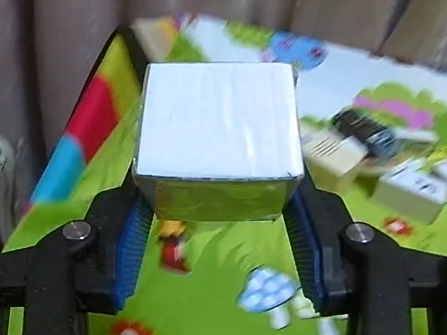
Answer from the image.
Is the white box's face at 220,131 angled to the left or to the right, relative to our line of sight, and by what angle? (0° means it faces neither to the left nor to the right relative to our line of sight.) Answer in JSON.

{"direction": "left", "degrees": 2}

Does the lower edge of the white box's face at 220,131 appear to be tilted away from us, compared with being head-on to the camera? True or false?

false

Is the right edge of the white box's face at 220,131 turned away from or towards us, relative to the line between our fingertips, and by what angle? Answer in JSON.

{"direction": "towards", "degrees": 4}

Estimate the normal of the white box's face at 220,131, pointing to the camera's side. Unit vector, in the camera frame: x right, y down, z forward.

x=-0.03, y=-0.33, z=-0.94

